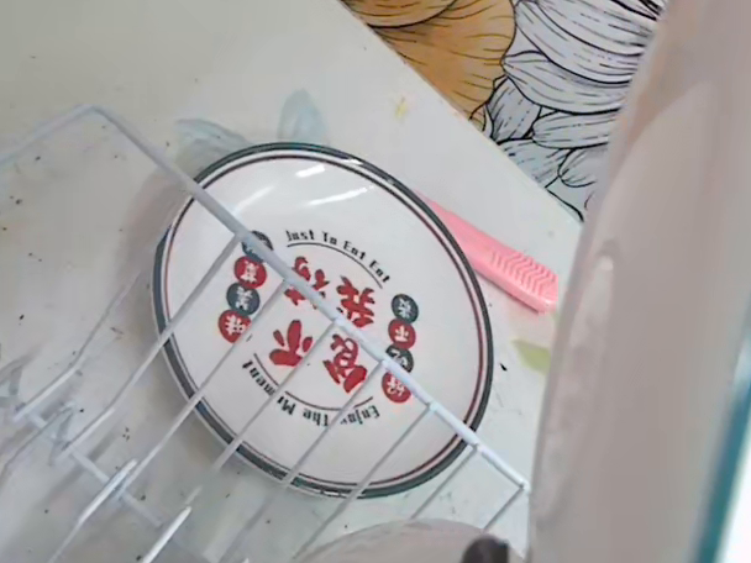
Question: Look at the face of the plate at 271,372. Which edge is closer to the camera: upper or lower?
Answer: lower

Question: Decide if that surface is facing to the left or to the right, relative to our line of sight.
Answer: right

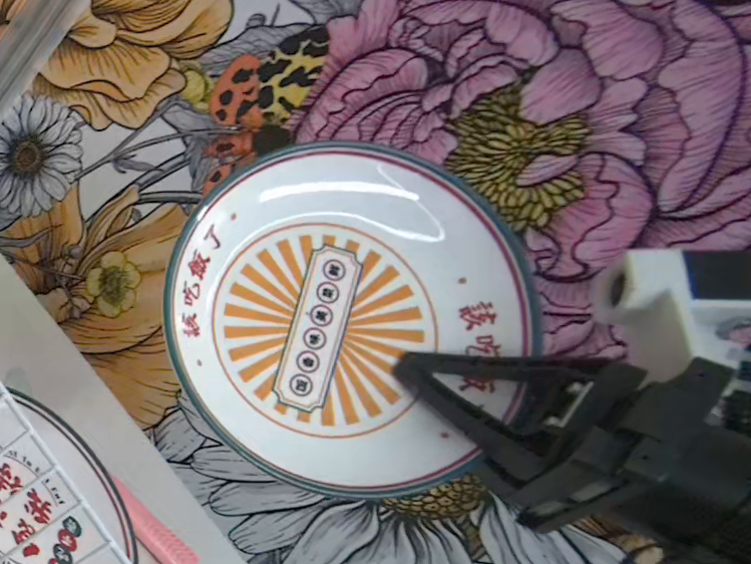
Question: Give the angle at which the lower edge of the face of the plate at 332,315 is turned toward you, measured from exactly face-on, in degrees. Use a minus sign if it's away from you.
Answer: 10

